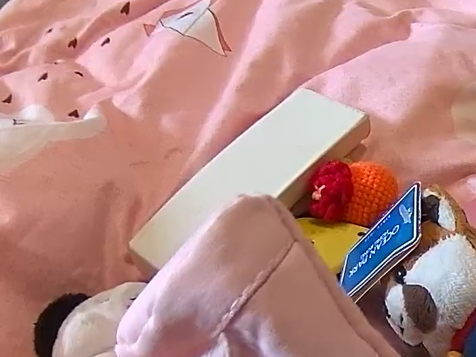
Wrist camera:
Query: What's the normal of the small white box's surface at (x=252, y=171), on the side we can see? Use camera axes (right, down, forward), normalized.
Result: x=-0.20, y=-0.69, z=-0.69
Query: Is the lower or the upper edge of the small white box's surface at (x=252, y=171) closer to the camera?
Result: lower
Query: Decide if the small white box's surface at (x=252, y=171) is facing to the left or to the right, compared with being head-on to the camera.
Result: left
